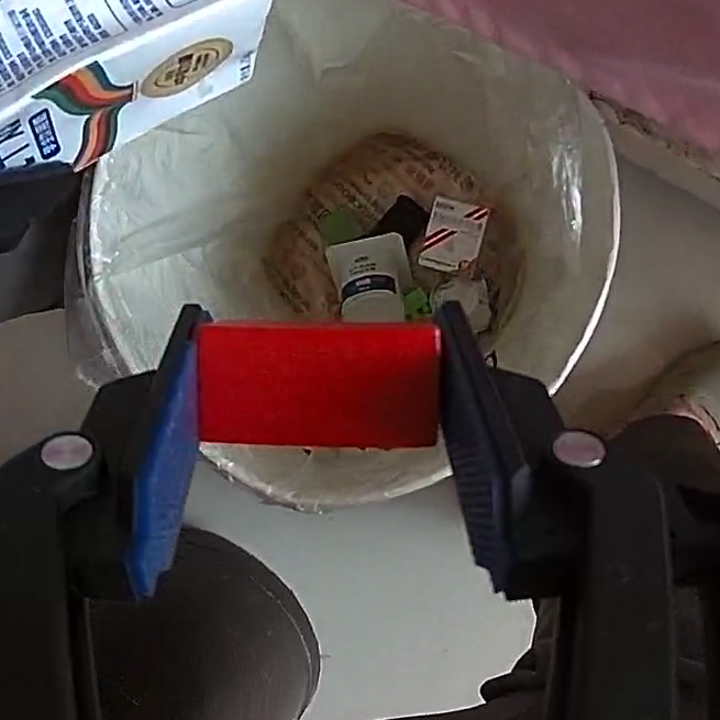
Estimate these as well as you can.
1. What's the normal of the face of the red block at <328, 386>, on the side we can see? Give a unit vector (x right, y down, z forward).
x=0.02, y=0.26, z=-0.96
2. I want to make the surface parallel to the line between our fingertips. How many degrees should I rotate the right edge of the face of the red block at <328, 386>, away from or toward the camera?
turn it away from the camera by 3 degrees
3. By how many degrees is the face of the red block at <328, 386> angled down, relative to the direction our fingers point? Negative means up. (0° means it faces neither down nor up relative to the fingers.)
-16
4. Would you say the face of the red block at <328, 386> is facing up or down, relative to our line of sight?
down
